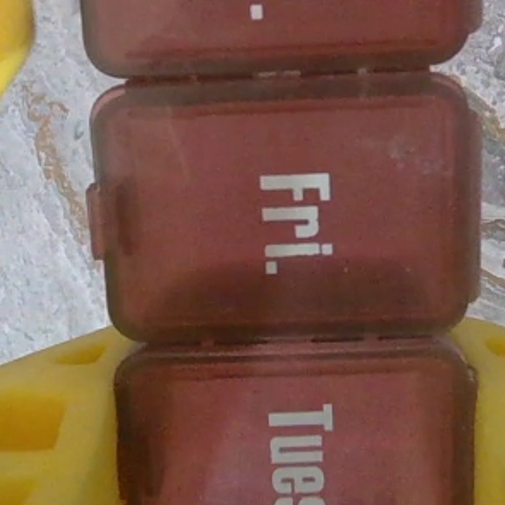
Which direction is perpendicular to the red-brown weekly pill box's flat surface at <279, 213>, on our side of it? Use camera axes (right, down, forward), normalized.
(-0.08, 0.38, -0.92)
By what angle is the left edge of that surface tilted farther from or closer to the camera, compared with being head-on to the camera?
Farther by 3 degrees
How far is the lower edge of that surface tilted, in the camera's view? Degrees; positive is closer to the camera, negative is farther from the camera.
-19
